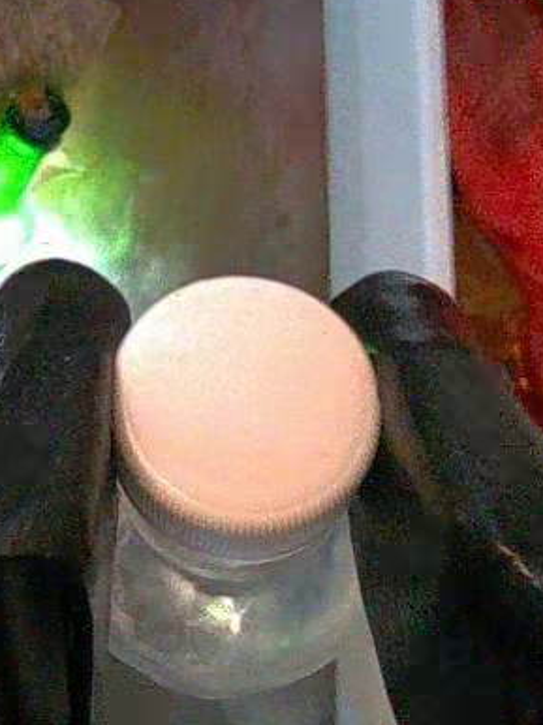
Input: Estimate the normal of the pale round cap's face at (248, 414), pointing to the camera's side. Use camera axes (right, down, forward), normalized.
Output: [0.10, -0.45, -0.89]
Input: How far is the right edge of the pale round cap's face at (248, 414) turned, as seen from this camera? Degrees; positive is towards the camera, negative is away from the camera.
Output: -5
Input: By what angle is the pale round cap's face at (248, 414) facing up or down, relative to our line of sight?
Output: Up by 23°.
